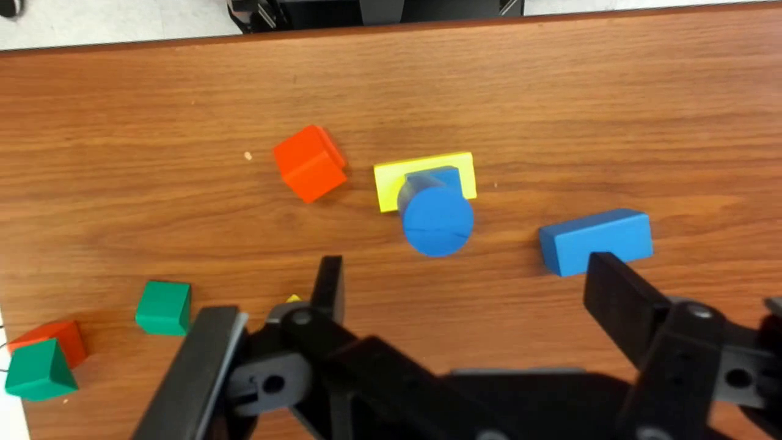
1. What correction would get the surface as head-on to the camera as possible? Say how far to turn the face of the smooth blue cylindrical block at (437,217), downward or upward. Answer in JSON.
{"turn": "up", "degrees": 20}
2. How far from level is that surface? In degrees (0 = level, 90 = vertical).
10 degrees.
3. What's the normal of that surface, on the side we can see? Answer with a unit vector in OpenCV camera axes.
[0.00, 0.34, -0.94]
